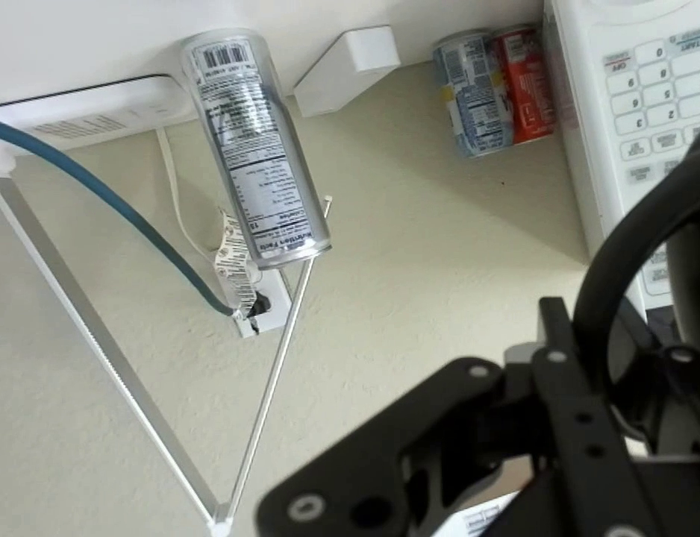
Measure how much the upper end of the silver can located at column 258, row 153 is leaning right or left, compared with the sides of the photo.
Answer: Left by 17 degrees
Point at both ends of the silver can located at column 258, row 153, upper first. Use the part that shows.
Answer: column 220, row 29 and column 291, row 263
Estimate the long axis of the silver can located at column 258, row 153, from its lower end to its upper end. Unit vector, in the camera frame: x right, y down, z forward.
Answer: [-0.26, -0.95, -0.15]
